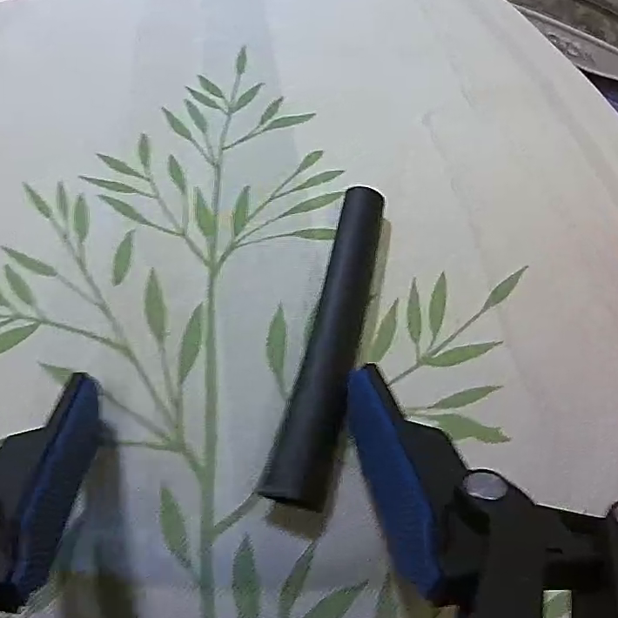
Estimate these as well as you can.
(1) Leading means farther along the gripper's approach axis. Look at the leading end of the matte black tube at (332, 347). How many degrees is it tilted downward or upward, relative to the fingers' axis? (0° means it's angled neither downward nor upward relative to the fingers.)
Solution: 38 degrees up
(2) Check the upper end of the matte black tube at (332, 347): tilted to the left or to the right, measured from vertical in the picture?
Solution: right
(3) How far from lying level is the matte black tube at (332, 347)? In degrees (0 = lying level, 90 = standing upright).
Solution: 1 degree
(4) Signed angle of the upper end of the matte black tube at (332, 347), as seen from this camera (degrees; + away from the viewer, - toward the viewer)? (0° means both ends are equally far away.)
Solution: 32
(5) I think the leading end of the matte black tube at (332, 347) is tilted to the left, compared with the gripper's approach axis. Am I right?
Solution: no
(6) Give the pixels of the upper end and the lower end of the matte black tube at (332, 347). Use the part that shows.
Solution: (367, 188) and (288, 504)
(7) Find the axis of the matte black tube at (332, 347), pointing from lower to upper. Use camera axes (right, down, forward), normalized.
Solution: (0.23, -0.82, 0.53)
